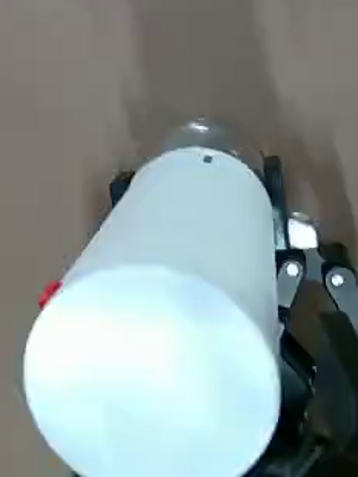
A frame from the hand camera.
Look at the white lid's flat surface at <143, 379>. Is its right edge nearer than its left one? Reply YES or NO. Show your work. Normal (right, down, forward): [-0.09, 0.32, -0.94]
Result: YES
